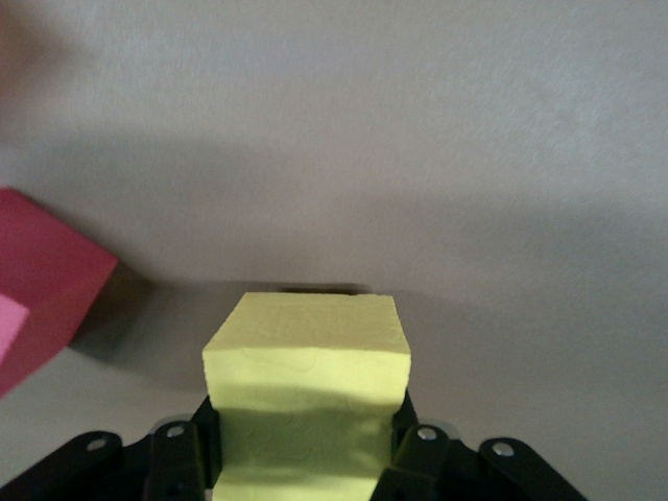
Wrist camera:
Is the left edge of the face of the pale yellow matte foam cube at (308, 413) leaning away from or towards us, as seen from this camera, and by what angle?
away from us by 4°
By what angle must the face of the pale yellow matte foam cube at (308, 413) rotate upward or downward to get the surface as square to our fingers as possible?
turn it upward by 8°
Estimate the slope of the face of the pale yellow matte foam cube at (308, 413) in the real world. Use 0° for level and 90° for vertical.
4°
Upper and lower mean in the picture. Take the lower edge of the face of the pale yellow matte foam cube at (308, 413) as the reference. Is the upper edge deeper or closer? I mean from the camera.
closer
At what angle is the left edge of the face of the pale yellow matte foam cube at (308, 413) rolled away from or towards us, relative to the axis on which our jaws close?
0°
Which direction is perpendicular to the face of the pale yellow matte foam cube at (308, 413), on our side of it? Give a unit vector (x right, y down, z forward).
x=0.00, y=0.21, z=-0.98
